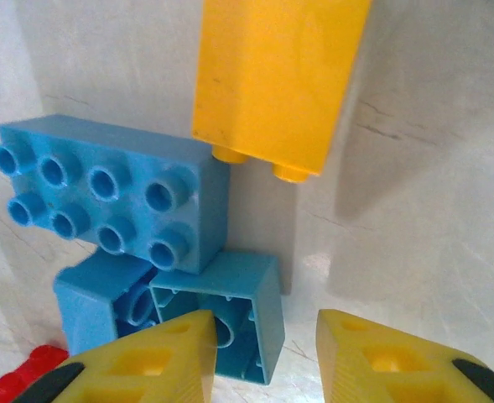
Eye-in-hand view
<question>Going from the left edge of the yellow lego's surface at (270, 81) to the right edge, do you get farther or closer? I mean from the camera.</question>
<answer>closer</answer>
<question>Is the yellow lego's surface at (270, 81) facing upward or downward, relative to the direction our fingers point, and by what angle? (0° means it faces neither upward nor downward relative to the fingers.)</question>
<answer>2 degrees up</answer>
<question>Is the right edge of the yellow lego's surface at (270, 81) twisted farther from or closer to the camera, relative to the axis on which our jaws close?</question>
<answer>closer</answer>
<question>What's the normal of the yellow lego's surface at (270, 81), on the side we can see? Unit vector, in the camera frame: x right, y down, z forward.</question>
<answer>(-0.36, 0.39, -0.84)</answer>
